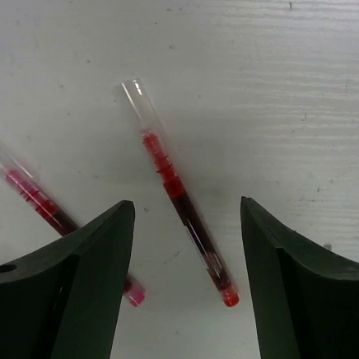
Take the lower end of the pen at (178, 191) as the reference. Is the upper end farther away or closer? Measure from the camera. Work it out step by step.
Ends: upper (126, 81); lower (233, 305)
Axis, lower to upper (right, down, forward): [-0.42, -0.89, -0.18]
Result: closer
